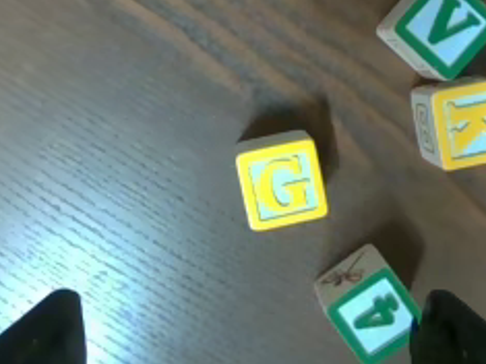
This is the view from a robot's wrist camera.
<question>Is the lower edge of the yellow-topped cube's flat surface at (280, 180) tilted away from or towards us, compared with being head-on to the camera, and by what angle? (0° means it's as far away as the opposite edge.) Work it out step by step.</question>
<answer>Normal (right, down, forward): (0.01, 0.19, -0.98)
Result: away by 11°</answer>
